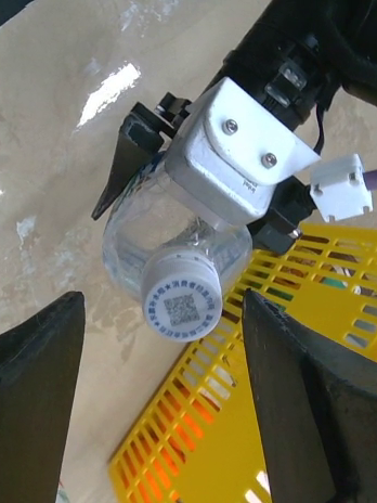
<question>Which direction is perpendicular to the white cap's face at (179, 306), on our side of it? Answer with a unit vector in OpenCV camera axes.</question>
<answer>(0.03, 0.41, -0.91)</answer>
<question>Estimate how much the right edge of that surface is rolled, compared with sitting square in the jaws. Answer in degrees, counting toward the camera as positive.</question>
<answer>1</answer>
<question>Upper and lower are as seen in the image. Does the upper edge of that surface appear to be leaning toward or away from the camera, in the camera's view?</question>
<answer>Toward</answer>
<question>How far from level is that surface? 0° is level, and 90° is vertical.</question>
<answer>32 degrees</answer>
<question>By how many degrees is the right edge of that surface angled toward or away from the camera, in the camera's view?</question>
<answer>1 degree away</answer>
